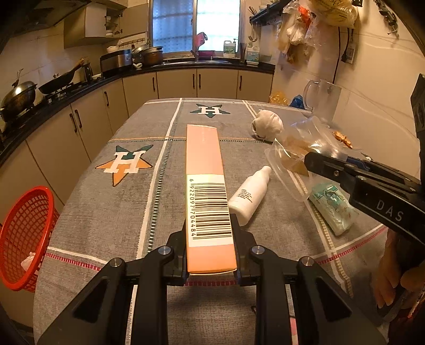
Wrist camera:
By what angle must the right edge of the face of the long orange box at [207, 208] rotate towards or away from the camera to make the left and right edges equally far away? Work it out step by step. Normal (right, down, forward): (0.11, -0.57, -0.81)
Result: Turn it 5° towards the camera
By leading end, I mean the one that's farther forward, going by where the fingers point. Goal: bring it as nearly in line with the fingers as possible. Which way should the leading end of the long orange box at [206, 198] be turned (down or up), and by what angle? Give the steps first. Ends: upper [203, 123]; lower [210, 273]
Axis, lower to upper (right, down, forward): (-0.06, -0.82, 0.57)
Fingers: (-0.02, -0.24, 0.97)
Result: Turn it 41° down
